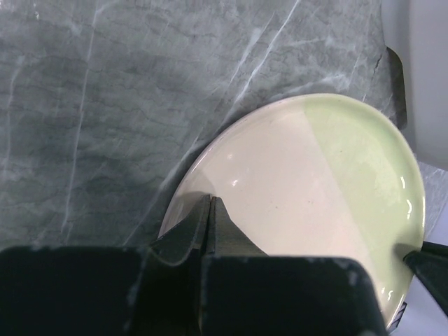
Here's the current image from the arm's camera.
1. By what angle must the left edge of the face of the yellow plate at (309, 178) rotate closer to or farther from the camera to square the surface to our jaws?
Turn it farther from the camera by 22°.
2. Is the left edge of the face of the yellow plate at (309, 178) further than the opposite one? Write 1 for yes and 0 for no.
0
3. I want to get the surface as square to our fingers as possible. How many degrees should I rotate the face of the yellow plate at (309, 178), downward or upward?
Turn it downward by 36°.
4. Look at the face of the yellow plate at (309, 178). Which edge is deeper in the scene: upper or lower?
The lower edge.
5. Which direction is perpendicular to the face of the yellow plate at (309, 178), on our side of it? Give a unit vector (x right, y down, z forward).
[0.37, 0.23, -0.90]
